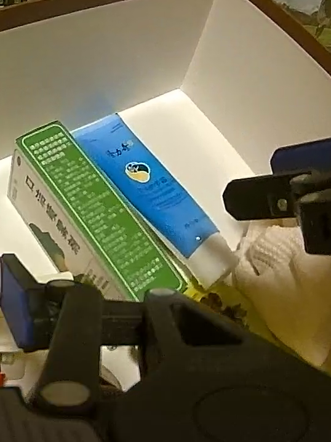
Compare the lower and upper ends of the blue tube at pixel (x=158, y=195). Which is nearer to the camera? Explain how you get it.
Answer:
Ends: lower (x=224, y=274); upper (x=87, y=119)
Axis, upper to lower (right, down, forward): (0.61, 0.69, -0.37)
Result: lower
